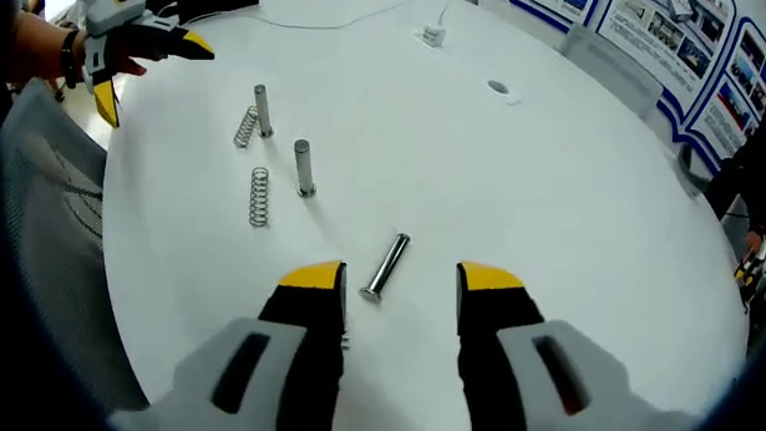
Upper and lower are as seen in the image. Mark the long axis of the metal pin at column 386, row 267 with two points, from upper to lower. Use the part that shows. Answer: column 404, row 233 and column 367, row 300
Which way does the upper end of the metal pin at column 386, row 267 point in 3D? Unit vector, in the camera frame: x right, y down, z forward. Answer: (0.45, -0.71, 0.55)
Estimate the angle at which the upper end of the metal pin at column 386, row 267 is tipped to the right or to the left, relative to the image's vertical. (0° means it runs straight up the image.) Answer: 29° to the right
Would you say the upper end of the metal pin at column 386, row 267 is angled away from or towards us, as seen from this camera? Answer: away from us
